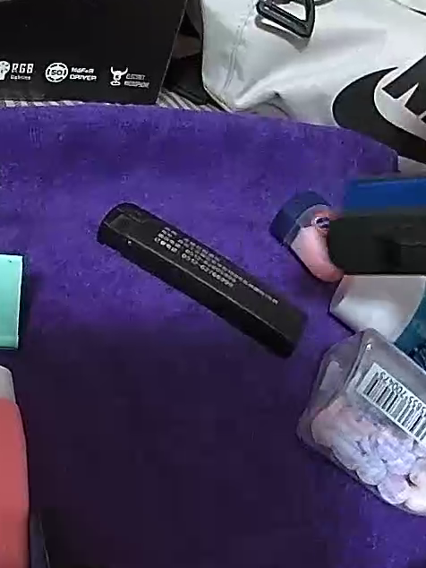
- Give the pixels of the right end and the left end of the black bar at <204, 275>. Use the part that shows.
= <298, 342> and <105, 214>
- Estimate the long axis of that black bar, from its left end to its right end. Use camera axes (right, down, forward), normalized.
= (0.84, 0.54, -0.03)
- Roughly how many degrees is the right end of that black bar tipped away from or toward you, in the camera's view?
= toward by 3°
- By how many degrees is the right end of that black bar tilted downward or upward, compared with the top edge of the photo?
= down by 34°
